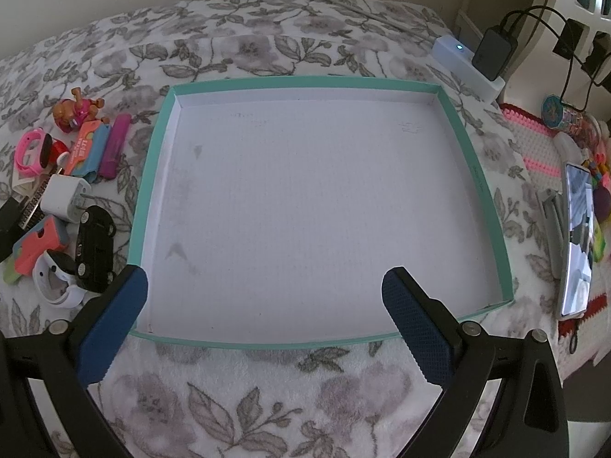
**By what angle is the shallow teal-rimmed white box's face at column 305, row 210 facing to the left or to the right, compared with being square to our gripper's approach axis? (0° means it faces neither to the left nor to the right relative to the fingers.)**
5° to the left

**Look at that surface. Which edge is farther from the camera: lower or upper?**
the upper edge

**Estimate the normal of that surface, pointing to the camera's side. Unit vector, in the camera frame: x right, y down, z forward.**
[0.08, -0.34, -0.94]

